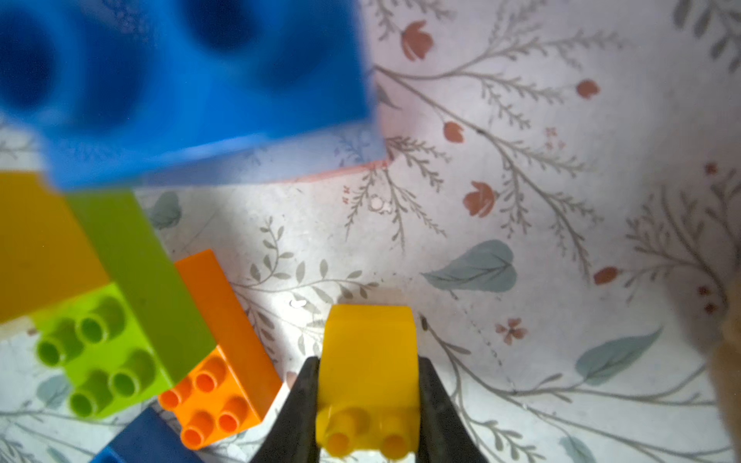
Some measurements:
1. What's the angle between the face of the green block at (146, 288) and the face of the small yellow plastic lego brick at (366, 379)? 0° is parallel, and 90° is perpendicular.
74°
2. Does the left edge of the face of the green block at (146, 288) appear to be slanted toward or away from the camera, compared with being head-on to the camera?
Toward
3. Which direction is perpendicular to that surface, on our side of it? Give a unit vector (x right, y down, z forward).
[0.90, -0.41, -0.16]
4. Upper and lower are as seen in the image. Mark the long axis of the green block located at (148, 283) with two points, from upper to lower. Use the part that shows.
(91, 189) and (198, 367)
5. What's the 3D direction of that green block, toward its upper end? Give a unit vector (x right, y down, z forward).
[-0.43, -0.89, -0.16]
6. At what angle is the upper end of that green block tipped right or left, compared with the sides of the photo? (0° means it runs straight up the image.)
31° left
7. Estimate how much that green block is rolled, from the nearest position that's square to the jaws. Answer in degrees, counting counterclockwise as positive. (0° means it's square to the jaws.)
27
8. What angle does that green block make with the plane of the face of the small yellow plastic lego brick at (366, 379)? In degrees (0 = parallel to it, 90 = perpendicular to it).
33°
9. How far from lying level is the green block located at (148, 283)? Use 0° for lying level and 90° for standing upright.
2°
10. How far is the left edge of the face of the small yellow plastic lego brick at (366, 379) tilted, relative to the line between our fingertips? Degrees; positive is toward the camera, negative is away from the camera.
-3
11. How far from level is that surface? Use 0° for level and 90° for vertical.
36°
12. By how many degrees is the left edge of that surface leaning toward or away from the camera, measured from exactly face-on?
3° away
